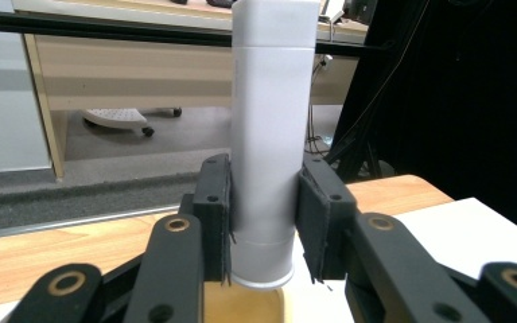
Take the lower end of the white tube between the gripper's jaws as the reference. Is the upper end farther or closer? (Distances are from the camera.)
Closer.
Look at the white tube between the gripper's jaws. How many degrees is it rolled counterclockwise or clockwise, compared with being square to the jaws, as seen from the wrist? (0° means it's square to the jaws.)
0 deg.
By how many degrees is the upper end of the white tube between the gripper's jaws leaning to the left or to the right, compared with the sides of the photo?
To the right by 3 deg.
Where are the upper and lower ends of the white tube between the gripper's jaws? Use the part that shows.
274,0 and 261,289
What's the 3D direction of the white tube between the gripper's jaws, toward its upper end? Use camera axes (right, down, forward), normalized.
(0.03, -0.95, -0.30)
